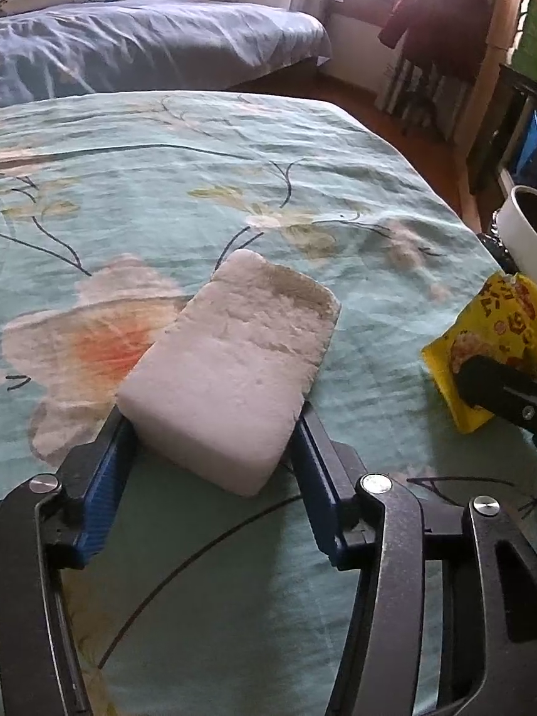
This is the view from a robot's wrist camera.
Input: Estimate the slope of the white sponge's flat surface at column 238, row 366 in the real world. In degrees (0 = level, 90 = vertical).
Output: 2°
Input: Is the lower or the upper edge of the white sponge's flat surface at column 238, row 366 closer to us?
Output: lower
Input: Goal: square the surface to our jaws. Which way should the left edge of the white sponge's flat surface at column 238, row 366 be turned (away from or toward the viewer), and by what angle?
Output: turn it away from the viewer by 4°
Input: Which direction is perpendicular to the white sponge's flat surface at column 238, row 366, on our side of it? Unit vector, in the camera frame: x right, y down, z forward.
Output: x=0.20, y=-0.54, z=-0.81
